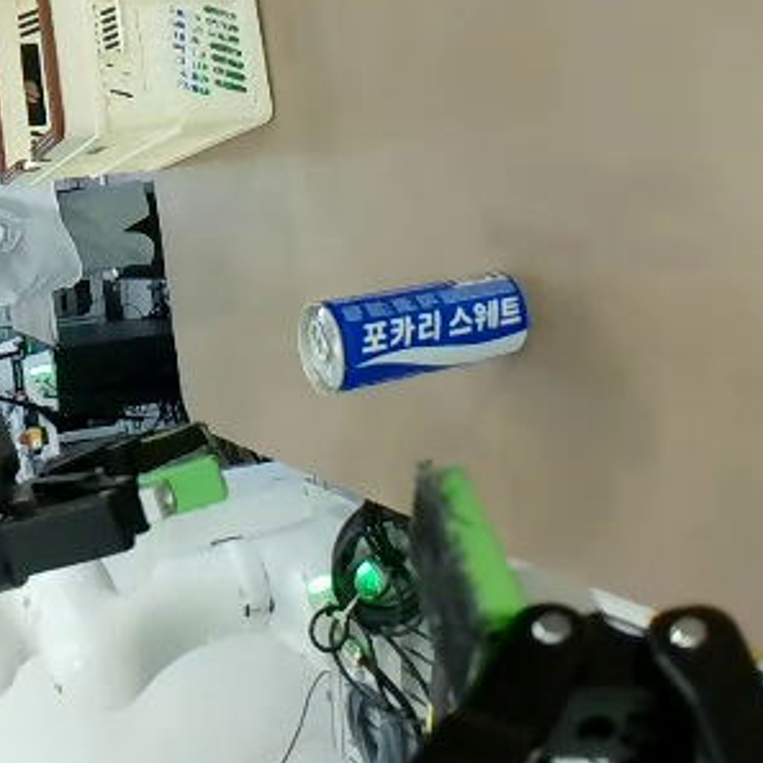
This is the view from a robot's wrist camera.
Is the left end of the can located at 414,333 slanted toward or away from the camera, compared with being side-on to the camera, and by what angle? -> 26 degrees toward.
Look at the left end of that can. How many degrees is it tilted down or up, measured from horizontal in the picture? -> 12 degrees down.
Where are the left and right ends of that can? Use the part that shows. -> 300,356 and 529,309
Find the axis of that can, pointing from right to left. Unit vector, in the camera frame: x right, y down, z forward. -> x=-0.90, y=0.19, z=-0.39
